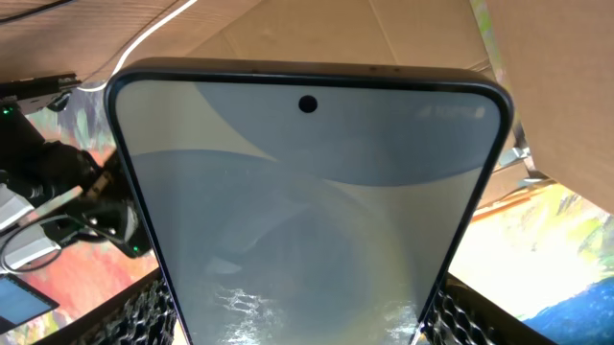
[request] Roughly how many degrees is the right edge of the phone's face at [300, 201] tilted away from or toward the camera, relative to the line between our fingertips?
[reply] 1° toward.
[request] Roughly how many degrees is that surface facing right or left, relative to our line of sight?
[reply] 3° left.
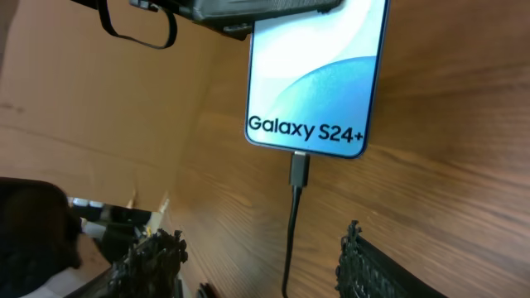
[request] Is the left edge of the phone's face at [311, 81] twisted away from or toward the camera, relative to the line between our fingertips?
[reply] Away.
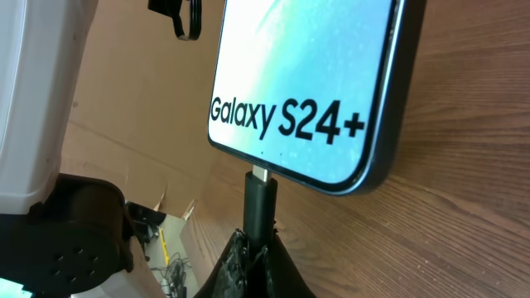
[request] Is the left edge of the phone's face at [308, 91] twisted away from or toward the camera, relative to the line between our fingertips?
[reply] Away.
